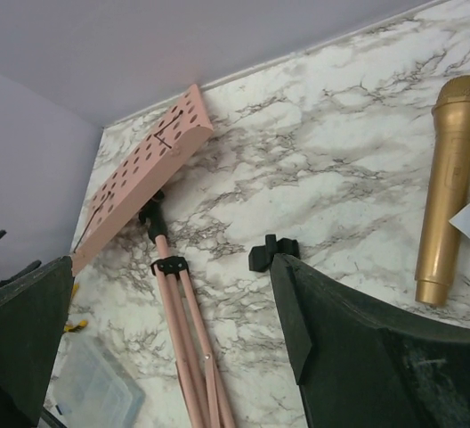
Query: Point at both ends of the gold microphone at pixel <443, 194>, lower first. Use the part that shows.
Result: <434, 305> and <453, 77>
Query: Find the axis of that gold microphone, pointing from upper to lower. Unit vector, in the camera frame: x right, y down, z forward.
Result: [-0.17, 0.97, -0.18]
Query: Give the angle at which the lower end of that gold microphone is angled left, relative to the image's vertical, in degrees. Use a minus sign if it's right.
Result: 5
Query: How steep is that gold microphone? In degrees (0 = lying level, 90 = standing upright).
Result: 4°
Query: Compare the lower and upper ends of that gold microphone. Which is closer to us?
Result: The lower end
